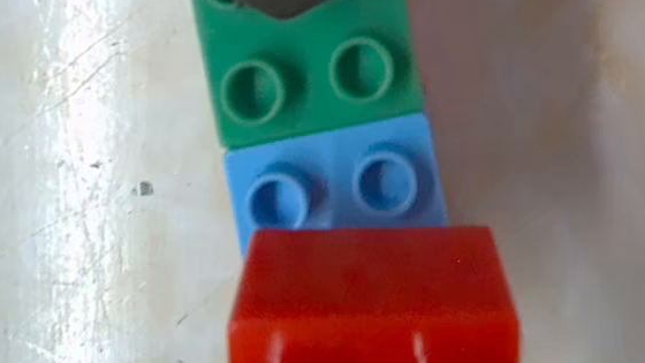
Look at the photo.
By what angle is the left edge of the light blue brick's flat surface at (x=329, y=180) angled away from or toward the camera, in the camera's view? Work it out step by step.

Normal (right, down, forward): x=-0.08, y=0.24, z=-0.97
Result: 4° away

